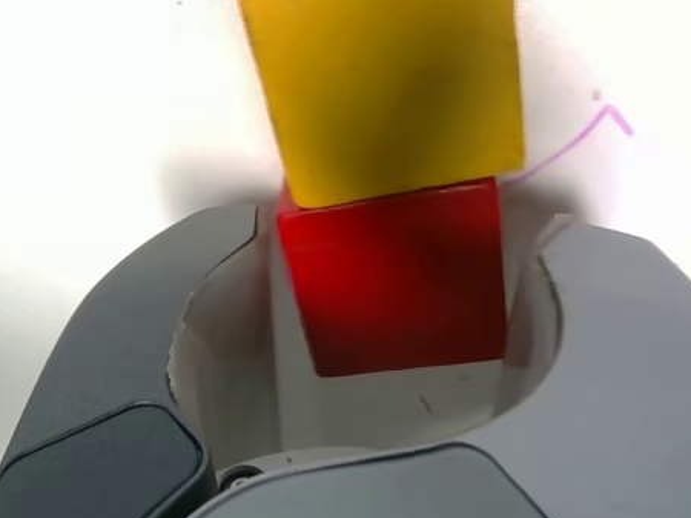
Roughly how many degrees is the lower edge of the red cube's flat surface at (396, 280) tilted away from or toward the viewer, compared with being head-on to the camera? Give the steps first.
Normal (right, down, forward): [-0.02, 0.44, -0.90]
Result: away by 28°
